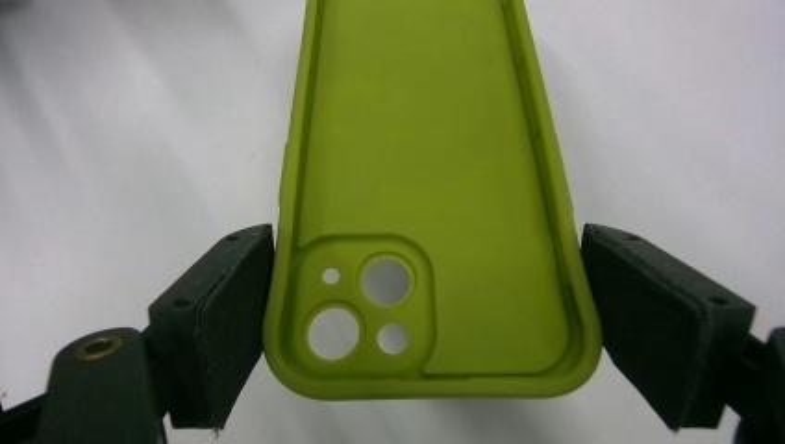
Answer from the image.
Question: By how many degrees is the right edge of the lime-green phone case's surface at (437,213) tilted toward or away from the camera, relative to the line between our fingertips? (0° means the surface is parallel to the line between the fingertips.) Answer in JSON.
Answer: {"direction": "none", "degrees": 0}

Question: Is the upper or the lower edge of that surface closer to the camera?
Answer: lower

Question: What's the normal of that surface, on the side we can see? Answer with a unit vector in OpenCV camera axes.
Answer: x=0.02, y=-0.40, z=-0.91

